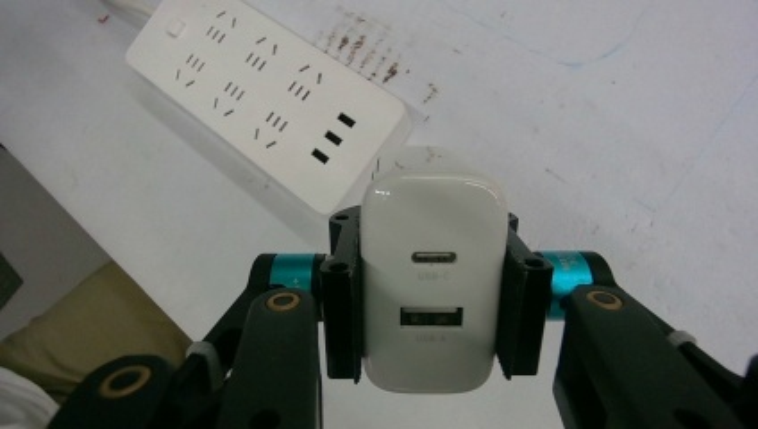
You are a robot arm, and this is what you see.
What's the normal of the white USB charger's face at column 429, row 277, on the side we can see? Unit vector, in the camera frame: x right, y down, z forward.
(-0.01, 0.26, -0.96)
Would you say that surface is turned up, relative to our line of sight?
No.
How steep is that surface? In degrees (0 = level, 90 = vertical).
27°.
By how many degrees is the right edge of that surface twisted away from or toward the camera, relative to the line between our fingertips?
Toward the camera by 1°.
